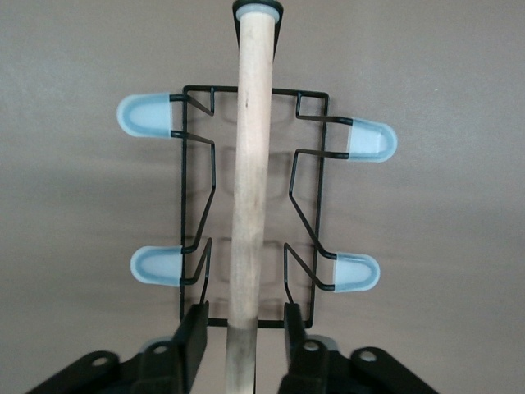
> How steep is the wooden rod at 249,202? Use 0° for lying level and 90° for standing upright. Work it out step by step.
Ends: upper 261,11; lower 237,393
Axis, lower to upper (right, down, forward): [0.07, -0.99, -0.13]
Up: [0.01, 0.13, -0.99]
Result: 0 degrees
